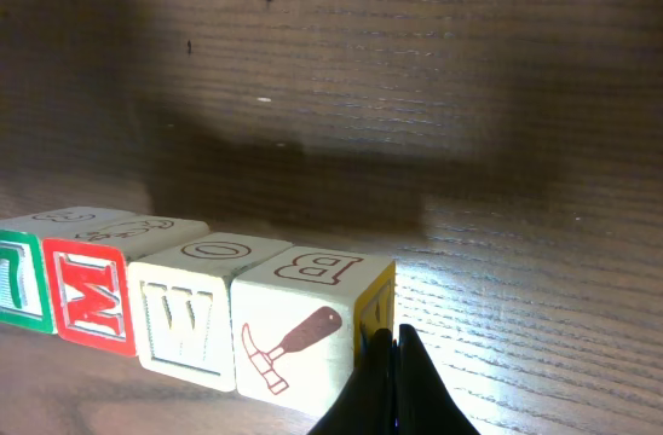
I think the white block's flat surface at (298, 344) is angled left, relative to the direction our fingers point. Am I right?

Yep.

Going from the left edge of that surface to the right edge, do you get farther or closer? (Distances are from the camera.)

Closer.

